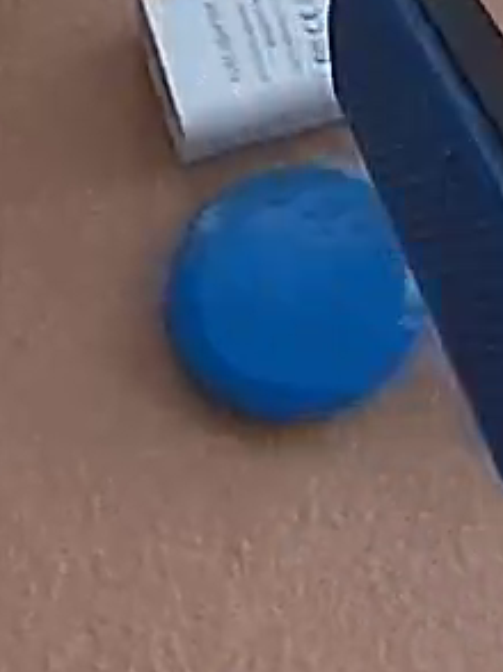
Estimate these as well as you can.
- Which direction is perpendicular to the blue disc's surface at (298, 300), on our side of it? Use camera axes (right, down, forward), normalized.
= (0.10, -0.16, -0.98)
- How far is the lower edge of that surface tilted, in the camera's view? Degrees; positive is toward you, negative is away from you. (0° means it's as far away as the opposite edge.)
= 11
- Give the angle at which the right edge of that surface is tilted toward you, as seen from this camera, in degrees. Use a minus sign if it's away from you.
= -8
